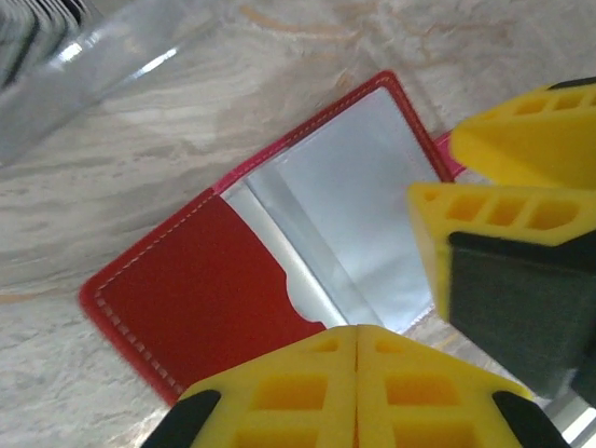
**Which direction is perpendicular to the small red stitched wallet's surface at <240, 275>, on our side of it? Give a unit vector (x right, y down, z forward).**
x=0.30, y=-0.02, z=-0.95

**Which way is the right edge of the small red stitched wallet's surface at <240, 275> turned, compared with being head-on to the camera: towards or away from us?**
away

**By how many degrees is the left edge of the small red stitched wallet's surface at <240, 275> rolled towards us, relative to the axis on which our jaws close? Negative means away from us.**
25

